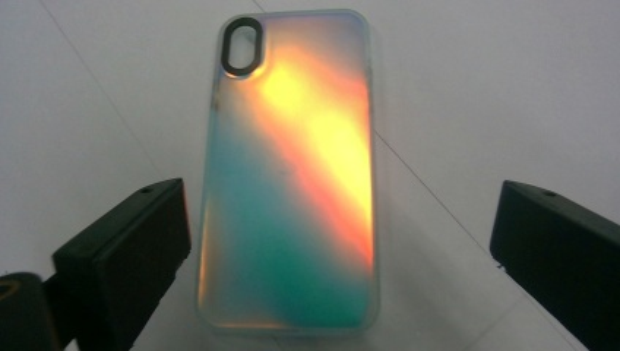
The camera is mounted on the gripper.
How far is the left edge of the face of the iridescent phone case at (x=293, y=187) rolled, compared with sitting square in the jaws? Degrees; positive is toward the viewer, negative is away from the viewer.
-4
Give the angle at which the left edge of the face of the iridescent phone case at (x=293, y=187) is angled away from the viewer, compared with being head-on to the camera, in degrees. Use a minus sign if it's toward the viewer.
6
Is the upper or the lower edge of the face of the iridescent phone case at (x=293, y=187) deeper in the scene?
Upper
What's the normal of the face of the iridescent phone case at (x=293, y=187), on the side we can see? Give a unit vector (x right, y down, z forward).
[-0.06, -0.23, -0.97]
